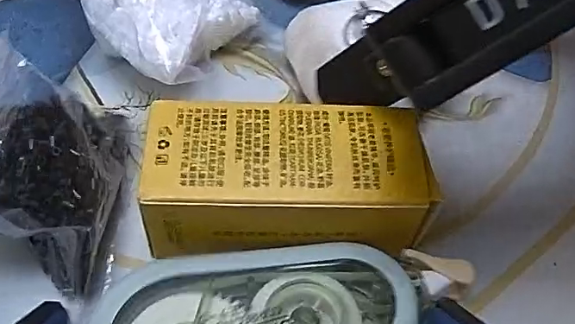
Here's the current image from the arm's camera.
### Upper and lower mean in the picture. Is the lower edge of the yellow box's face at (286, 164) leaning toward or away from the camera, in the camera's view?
toward

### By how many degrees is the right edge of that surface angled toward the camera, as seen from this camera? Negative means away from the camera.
-5

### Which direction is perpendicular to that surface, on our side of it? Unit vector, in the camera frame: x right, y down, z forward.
(0.07, -0.60, -0.80)

